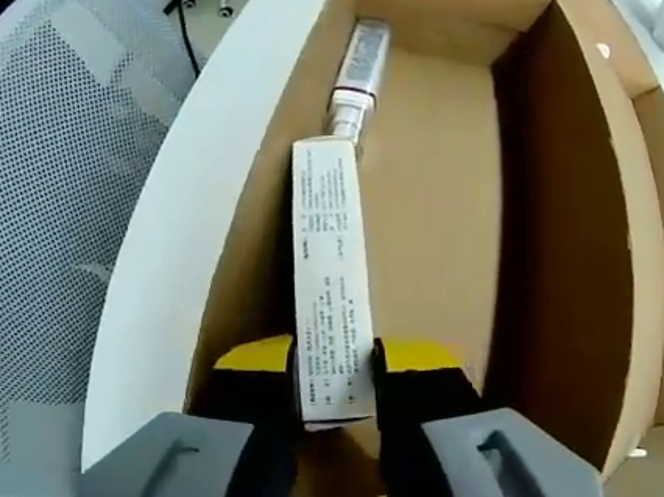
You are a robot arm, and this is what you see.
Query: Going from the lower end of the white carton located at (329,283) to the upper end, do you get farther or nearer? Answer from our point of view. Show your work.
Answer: Ends: upper (320,137); lower (340,426)
Axis, lower to upper (right, down, forward): (-0.07, -0.93, 0.37)
Result: Farther
